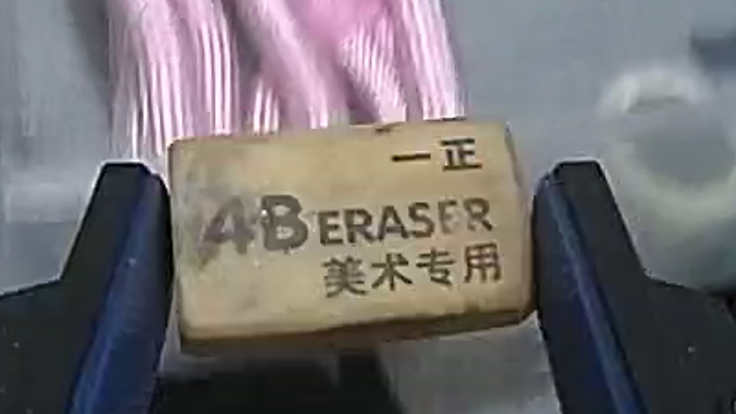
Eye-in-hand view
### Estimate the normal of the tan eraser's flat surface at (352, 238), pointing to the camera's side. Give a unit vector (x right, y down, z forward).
(0.15, -0.29, -0.95)

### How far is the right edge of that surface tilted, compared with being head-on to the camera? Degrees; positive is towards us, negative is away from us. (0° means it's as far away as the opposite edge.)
-8

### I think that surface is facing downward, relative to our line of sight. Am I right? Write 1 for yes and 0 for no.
0

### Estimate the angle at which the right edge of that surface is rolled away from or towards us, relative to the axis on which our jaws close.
7 deg away from us.

